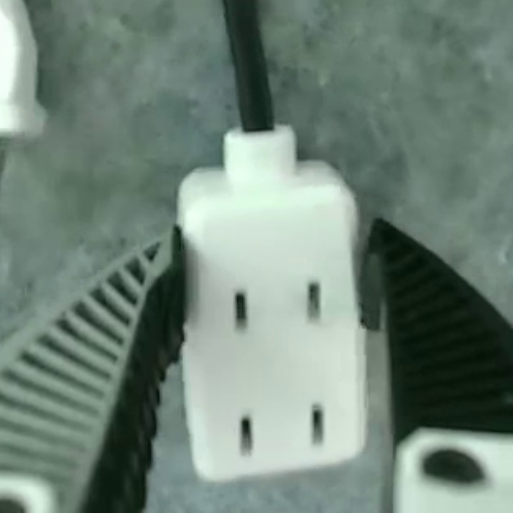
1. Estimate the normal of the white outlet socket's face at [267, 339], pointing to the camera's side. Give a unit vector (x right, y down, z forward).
[0.12, 0.32, -0.94]
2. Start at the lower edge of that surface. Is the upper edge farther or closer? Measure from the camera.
closer
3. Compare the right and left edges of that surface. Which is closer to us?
the left edge
